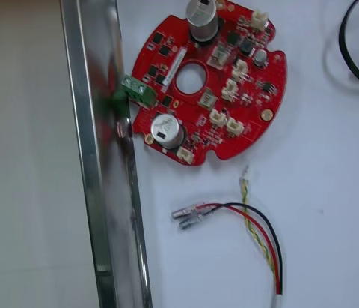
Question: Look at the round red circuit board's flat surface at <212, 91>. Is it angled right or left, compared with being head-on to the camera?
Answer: Left

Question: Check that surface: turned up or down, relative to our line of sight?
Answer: Up

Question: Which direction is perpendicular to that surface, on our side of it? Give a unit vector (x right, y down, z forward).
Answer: x=-0.24, y=-0.21, z=-0.95

